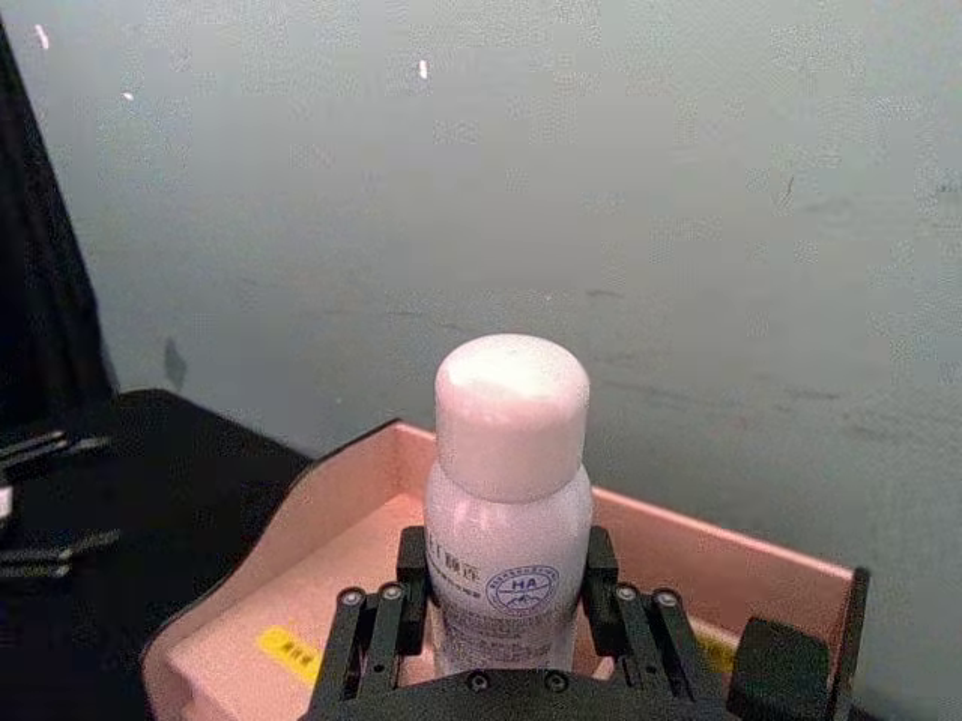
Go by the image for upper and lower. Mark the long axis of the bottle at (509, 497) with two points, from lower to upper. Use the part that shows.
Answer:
(504, 679) and (513, 335)
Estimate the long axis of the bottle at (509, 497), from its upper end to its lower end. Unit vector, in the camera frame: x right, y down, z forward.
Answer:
[0.00, 0.93, 0.36]
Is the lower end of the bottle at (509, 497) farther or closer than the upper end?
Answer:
farther
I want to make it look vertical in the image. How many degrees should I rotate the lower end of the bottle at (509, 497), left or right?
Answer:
turn it 1 degree right
